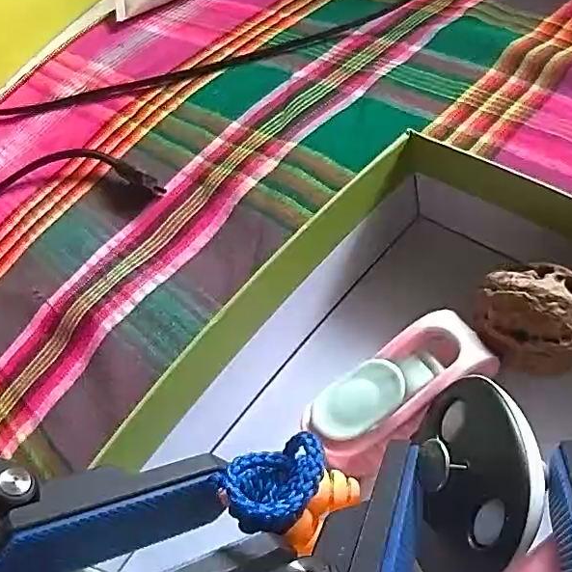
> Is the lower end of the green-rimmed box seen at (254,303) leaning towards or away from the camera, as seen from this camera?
Towards
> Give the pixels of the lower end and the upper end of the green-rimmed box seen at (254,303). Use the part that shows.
(107,476) and (416,141)
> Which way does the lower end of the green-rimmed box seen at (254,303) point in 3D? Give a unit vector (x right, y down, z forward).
x=-0.66, y=0.69, z=-0.30
